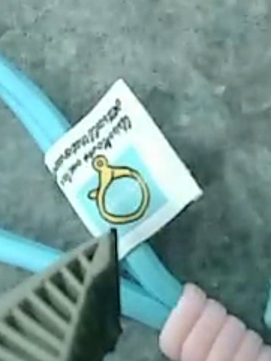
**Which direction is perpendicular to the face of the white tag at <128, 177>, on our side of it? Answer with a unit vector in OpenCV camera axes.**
x=-0.29, y=-0.16, z=-0.94

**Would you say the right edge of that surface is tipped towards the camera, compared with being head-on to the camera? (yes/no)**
yes

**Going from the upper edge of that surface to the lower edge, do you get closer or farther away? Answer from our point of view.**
closer

